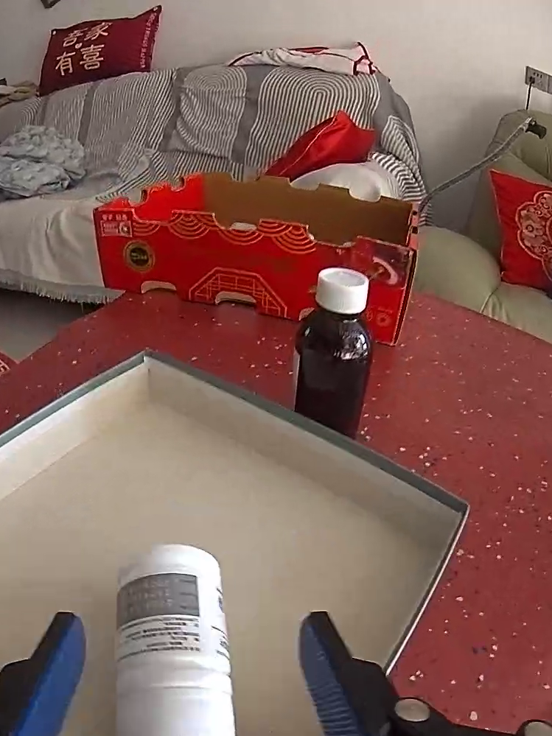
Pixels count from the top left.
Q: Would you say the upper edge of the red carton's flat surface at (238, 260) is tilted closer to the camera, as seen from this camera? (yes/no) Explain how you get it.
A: Normal (right, down, forward): (-0.30, 0.52, -0.80)
Result: yes
